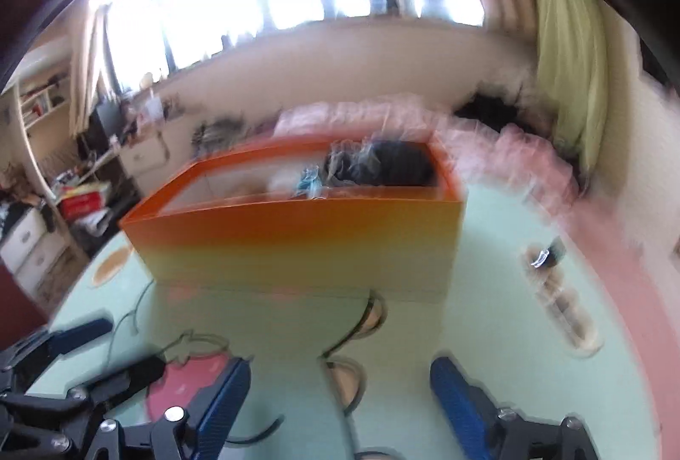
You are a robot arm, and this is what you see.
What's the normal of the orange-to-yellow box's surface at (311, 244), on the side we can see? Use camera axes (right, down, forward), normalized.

x=-0.18, y=0.56, z=-0.81

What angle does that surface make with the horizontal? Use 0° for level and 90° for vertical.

90 deg.

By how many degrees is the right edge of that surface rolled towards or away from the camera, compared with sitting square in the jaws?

Towards by 10 deg.

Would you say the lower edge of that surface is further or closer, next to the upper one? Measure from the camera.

Further.

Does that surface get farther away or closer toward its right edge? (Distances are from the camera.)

Closer.

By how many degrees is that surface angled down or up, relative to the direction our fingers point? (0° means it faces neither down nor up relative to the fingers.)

Down by 33 deg.

